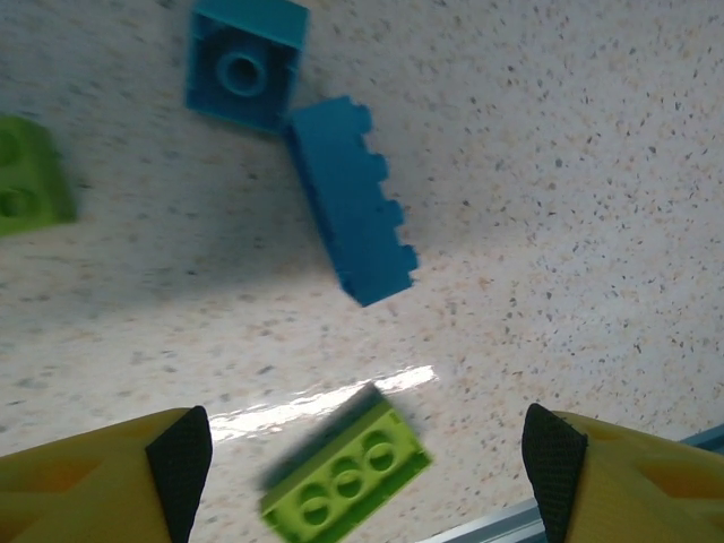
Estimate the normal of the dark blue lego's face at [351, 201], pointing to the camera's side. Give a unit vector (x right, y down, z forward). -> x=0.24, y=0.13, z=-0.96
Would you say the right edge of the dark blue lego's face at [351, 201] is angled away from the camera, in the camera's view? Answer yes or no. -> Yes.
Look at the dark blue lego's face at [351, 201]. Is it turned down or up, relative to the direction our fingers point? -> Up.
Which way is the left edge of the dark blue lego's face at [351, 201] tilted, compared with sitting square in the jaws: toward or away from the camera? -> Toward the camera.
